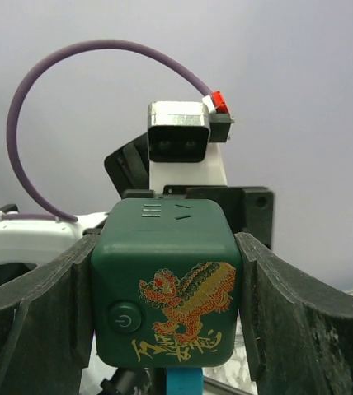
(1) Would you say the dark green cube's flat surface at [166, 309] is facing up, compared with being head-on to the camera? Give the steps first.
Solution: Normal (right, down, forward): [-0.01, 0.25, -0.97]
Result: no
